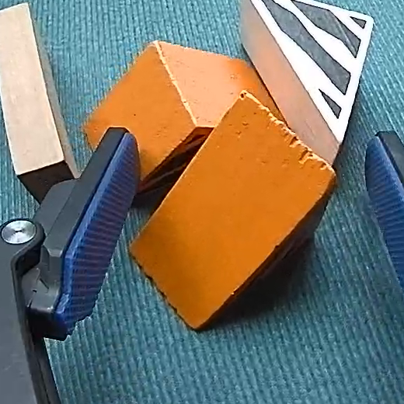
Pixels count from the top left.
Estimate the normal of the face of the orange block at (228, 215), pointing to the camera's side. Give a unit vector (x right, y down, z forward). (-0.61, 0.17, -0.78)
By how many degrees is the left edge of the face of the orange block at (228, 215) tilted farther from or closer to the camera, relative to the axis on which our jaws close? 32 degrees farther from the camera
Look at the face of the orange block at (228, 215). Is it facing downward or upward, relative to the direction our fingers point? upward
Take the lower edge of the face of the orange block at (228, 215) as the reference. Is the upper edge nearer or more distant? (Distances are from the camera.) nearer
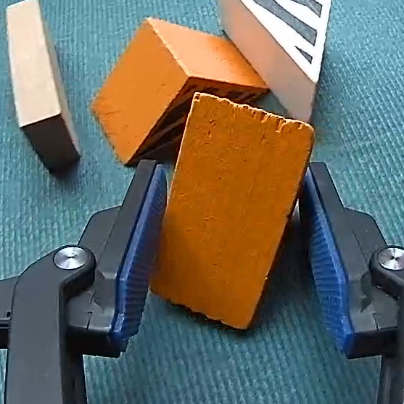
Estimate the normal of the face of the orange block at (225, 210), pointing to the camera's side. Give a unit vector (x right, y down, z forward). (-0.27, 0.32, -0.91)
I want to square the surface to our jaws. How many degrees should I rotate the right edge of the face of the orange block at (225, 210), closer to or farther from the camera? turn it 13 degrees farther from the camera
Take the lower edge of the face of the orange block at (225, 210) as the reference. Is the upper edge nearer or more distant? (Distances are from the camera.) nearer
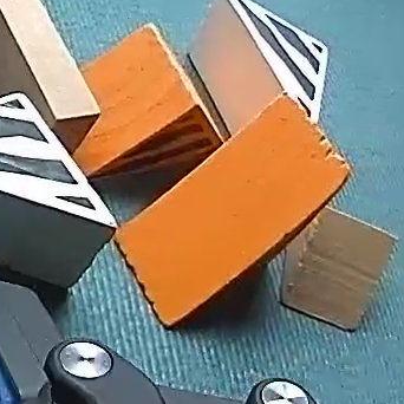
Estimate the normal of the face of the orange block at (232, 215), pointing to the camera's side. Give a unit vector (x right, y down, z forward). (-0.14, -0.14, -0.98)
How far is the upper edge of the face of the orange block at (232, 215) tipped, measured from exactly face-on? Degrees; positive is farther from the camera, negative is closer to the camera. 7
